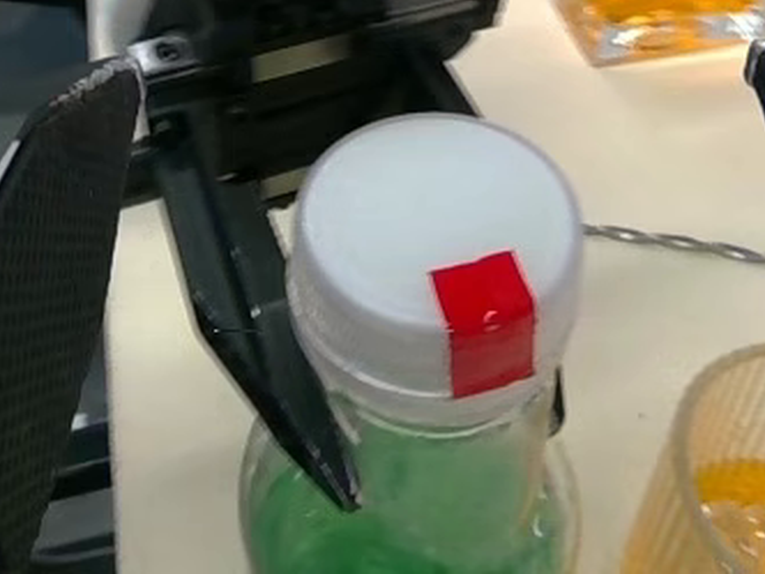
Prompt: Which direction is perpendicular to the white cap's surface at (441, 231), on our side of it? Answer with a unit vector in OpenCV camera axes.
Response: (-0.01, -0.57, -0.82)

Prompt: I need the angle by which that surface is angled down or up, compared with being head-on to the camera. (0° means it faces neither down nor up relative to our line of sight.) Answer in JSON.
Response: {"direction": "up", "degrees": 38}

